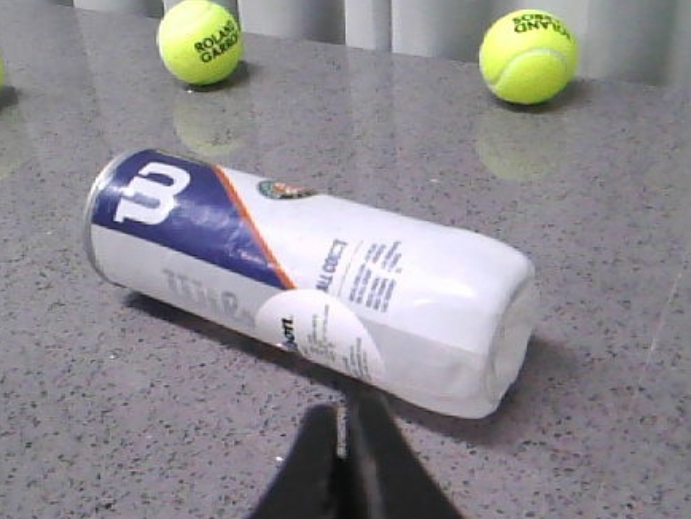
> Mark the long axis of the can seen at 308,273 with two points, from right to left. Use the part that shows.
524,353 and 90,193
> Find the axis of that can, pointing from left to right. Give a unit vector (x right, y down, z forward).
[0.85, 0.30, -0.43]
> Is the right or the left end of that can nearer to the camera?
right
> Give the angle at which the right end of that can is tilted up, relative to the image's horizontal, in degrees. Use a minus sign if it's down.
-20
